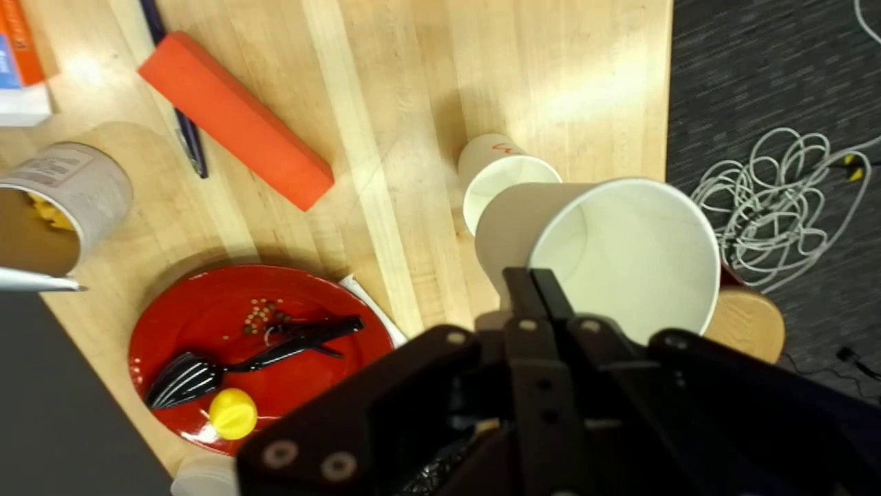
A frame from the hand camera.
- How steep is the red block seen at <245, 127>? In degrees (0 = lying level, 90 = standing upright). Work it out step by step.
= Ends: right <322, 196>; left <154, 46>
Axis, left to right (right, down, forward): [0.62, 0.61, 0.50]
Up: [0.12, 0.49, -0.86]
Result: 3°
